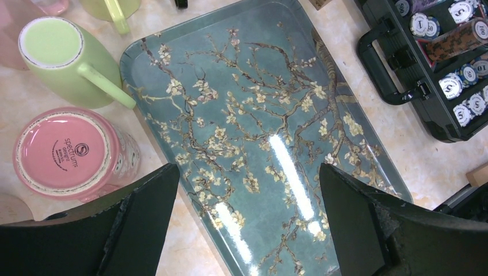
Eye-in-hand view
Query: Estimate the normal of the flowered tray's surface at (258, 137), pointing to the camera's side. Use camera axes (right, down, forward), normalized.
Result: (0.20, -0.15, -0.97)
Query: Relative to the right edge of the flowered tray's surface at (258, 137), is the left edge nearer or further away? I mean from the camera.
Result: Nearer
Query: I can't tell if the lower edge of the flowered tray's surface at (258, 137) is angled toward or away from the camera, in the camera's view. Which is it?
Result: Toward the camera
